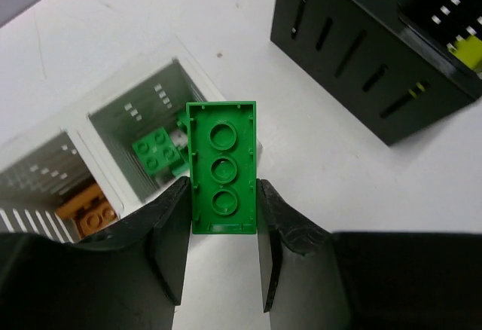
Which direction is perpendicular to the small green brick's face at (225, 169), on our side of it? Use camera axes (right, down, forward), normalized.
[0.02, 0.15, -0.99]
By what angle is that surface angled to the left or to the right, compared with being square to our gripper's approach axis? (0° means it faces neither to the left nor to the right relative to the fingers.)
1° to the right.
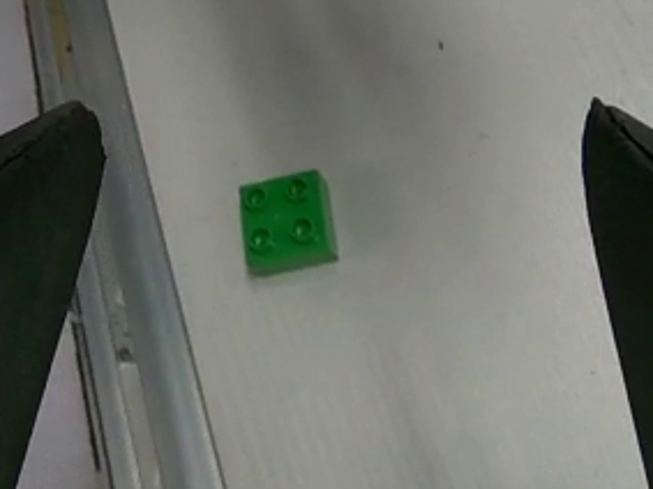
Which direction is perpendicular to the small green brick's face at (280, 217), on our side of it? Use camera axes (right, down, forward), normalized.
[-0.24, -0.20, -0.95]
